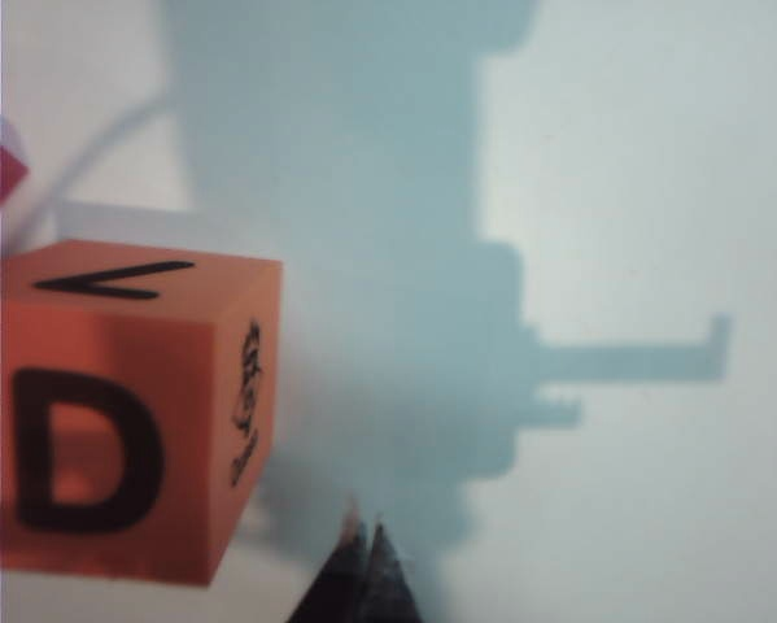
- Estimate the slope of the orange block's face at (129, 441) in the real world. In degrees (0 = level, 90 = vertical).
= 2°
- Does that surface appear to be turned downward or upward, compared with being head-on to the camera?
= down
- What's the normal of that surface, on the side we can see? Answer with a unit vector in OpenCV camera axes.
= x=-0.01, y=0.29, z=-0.96
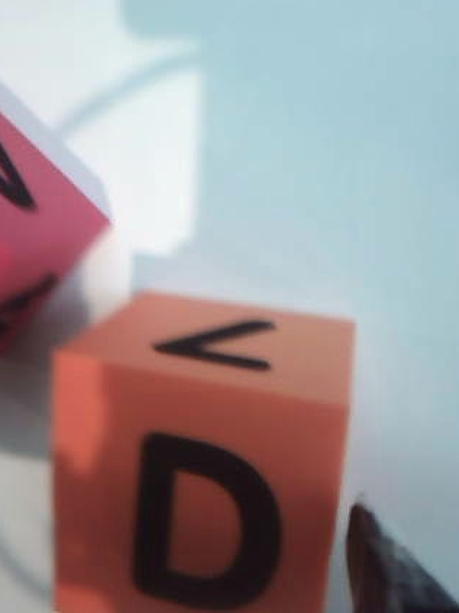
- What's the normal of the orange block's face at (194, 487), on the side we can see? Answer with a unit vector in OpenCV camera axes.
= x=-0.18, y=0.26, z=-0.95
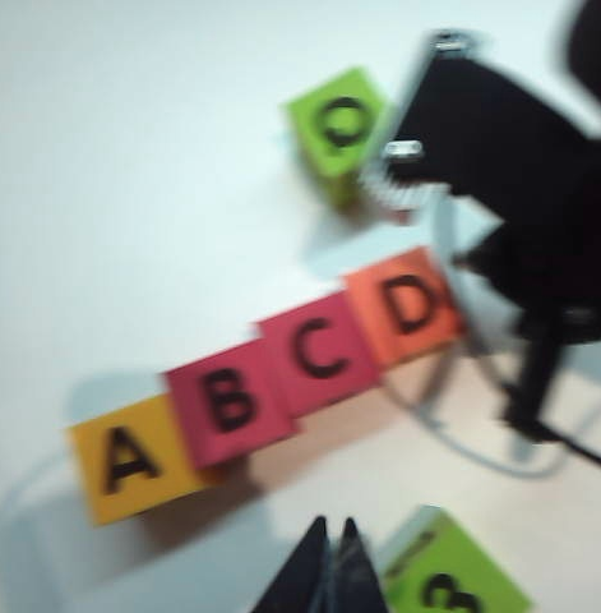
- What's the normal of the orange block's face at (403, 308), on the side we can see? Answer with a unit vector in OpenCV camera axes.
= x=-0.11, y=-0.20, z=-0.97
